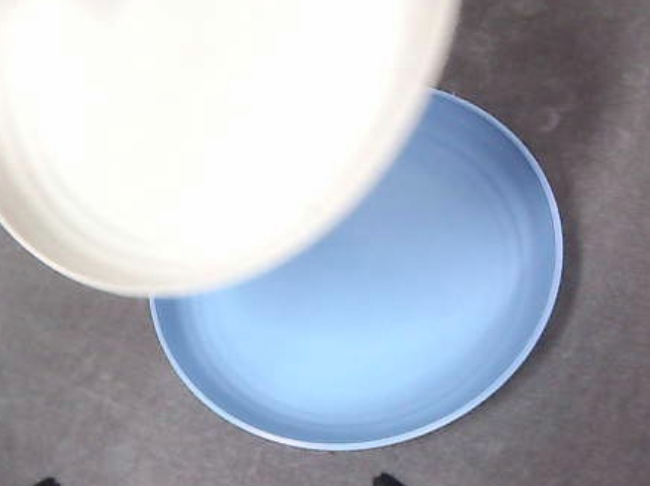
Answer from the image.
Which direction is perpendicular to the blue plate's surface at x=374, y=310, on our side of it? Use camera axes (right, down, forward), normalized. [-0.16, -0.48, -0.86]
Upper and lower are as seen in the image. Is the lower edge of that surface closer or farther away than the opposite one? Closer.
